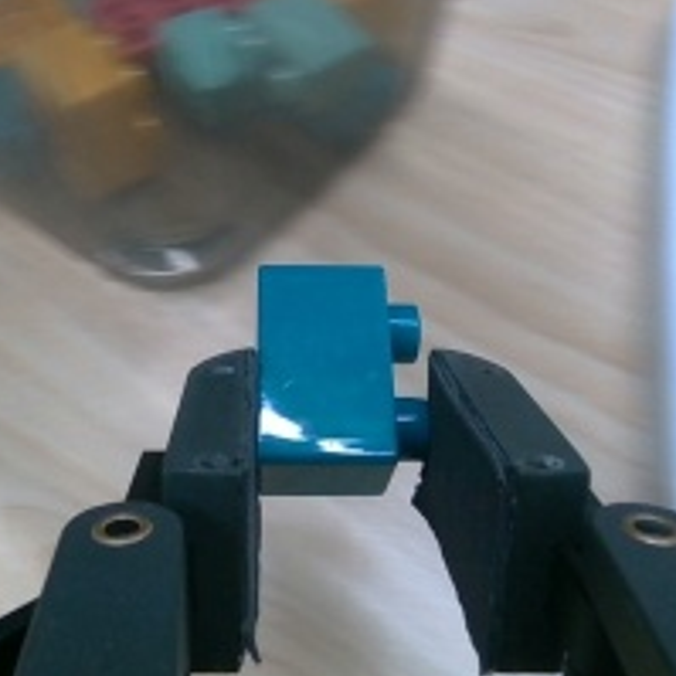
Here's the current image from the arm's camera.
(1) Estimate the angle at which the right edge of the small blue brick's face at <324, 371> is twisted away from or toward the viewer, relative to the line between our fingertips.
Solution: 3 degrees toward the viewer.
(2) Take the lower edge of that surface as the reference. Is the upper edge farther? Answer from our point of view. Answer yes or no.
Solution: Yes.
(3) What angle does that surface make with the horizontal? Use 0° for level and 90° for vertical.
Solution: 2 degrees.
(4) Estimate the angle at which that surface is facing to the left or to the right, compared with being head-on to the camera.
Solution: 1 degree to the right.
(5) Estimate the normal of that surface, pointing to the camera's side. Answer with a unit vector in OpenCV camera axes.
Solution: x=0.02, y=-0.52, z=-0.86
